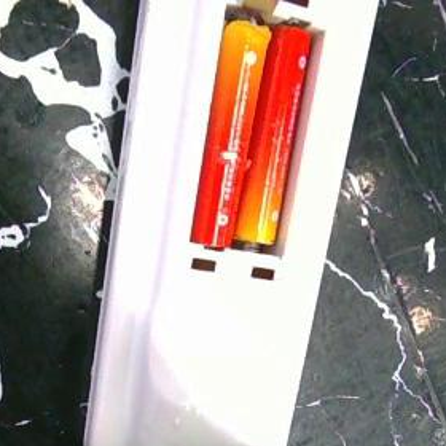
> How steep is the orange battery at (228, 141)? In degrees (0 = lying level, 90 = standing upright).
2°.
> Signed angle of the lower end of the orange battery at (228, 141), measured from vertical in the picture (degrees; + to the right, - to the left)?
-11
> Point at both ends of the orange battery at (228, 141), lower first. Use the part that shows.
(209, 247) and (250, 21)
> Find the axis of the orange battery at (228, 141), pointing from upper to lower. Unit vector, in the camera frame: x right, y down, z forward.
[-0.18, 0.98, -0.02]
